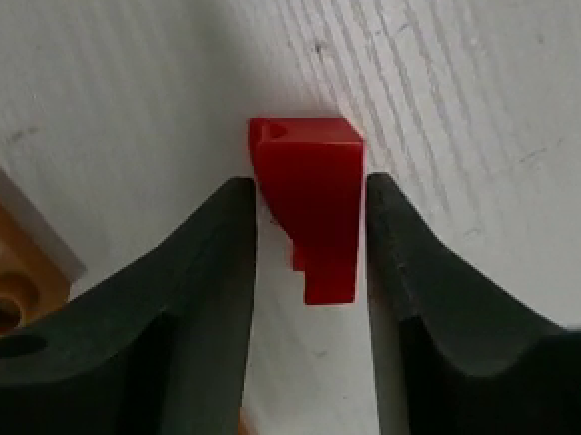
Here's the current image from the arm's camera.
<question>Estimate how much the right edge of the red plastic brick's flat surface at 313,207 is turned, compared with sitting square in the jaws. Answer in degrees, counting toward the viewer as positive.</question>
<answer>-7</answer>
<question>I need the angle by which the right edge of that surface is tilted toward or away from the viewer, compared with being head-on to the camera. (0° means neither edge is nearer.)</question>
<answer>Away from the viewer by 6°</answer>
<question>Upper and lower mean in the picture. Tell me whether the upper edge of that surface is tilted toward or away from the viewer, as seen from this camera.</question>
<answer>Toward the viewer</answer>
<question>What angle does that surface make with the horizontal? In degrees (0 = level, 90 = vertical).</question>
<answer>10°</answer>
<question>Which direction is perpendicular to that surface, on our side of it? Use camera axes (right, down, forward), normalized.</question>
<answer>x=0.06, y=0.52, z=-0.85</answer>
